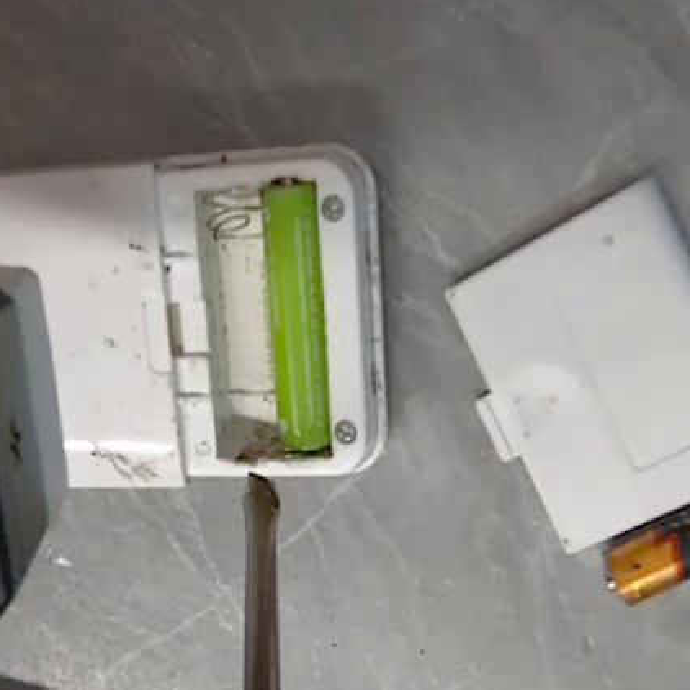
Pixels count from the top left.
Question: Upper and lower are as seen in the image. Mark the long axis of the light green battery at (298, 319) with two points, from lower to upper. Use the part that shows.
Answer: (306, 456) and (289, 178)

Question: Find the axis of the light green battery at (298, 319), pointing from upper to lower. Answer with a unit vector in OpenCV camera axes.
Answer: [0.06, 0.98, 0.16]

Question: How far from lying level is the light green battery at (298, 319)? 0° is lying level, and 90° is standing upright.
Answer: 5°

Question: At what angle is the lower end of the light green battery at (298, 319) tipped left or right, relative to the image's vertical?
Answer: right by 4°

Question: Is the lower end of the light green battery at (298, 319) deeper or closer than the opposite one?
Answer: deeper

